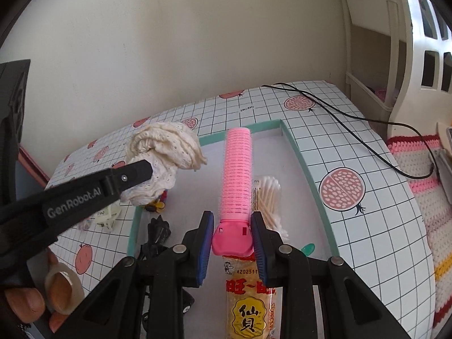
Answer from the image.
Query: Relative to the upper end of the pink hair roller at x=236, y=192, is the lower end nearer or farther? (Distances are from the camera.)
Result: nearer
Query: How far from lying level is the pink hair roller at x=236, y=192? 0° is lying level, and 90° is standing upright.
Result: 16 degrees
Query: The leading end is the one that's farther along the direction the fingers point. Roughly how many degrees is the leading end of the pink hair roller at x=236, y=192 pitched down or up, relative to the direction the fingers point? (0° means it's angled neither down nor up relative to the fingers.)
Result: 52 degrees up
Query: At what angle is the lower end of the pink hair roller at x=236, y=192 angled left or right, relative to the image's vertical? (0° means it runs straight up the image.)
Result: 3 degrees left
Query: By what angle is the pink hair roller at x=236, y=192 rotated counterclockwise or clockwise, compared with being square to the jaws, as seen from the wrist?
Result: 4 degrees clockwise
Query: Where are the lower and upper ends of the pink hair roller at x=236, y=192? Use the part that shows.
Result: x=233, y=256 and x=239, y=127
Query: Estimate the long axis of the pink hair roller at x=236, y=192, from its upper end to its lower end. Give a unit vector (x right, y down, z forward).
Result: (-0.07, 0.91, -0.40)
